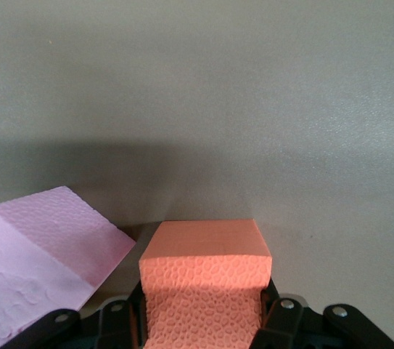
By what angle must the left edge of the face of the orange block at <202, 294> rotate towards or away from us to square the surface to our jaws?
Turn it 3 degrees away from us
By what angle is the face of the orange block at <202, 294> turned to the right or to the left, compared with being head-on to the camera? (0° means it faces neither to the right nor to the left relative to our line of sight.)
1 degree left
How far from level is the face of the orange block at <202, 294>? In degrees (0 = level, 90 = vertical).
4 degrees
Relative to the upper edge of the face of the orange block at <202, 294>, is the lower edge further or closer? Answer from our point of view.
Further
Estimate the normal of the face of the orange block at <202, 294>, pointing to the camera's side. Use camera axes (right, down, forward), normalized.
[-0.04, 0.09, -1.00]
